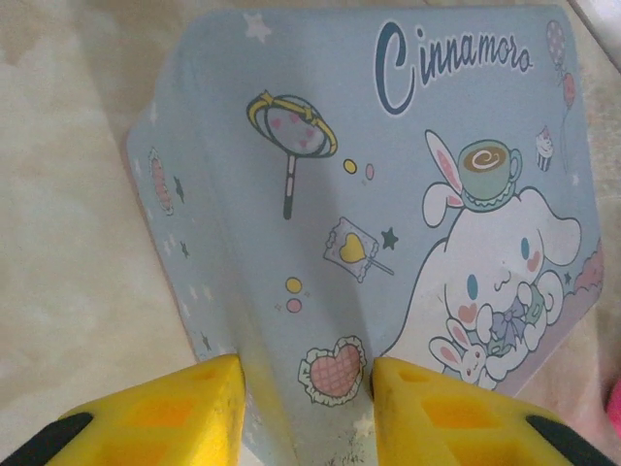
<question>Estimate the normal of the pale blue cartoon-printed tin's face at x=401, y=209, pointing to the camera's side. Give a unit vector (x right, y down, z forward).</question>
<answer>(0.57, 0.00, -0.82)</answer>
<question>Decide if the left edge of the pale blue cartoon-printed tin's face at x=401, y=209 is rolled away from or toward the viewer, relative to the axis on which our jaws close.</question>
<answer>Toward the viewer.</answer>
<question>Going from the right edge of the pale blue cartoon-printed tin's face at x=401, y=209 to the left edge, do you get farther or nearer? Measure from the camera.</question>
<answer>Nearer.</answer>
